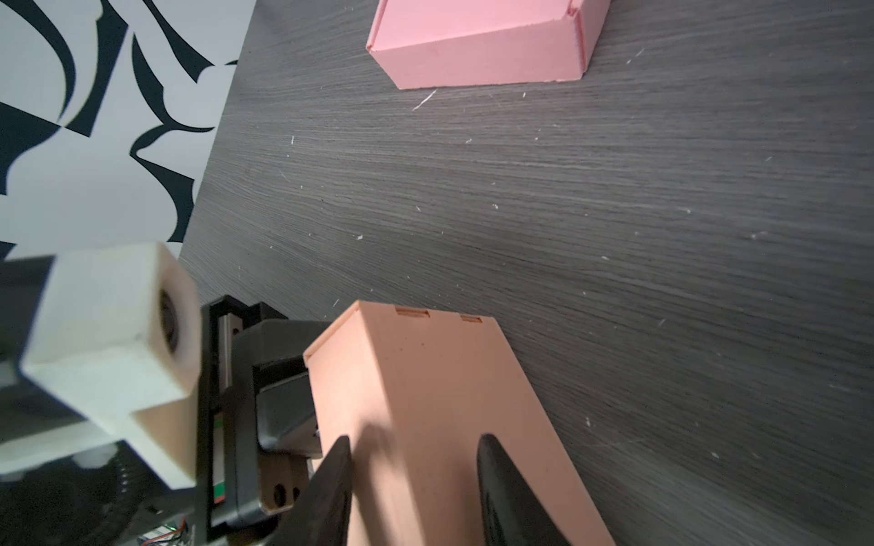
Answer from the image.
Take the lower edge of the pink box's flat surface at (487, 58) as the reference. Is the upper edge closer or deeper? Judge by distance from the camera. Closer.
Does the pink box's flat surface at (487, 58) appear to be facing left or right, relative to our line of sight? Left.
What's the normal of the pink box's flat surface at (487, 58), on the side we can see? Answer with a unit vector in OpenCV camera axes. [-0.36, 0.93, -0.03]
